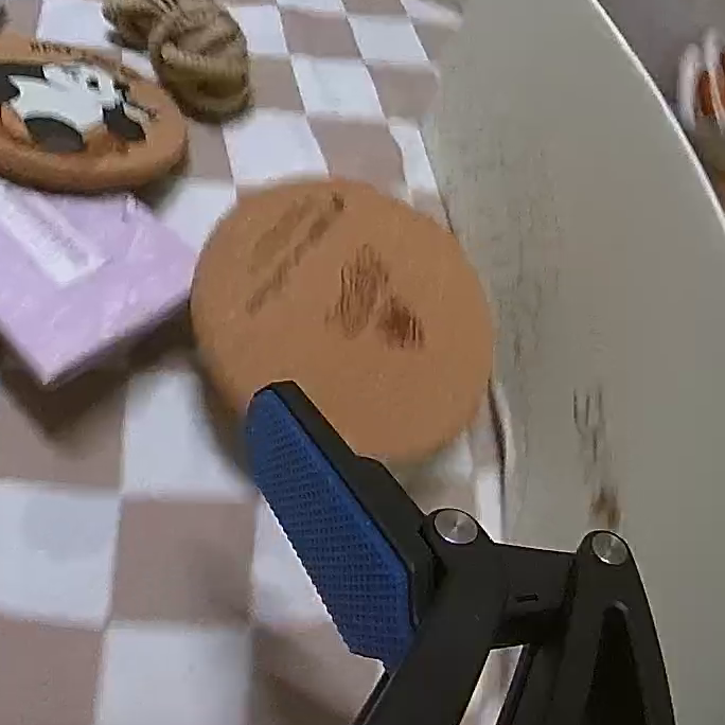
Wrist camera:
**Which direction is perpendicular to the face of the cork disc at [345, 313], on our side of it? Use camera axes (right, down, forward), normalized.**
[0.36, -0.44, -0.82]

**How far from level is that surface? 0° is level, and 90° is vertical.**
2 degrees.

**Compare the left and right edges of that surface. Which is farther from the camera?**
Right.

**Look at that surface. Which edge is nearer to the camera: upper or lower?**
Lower.

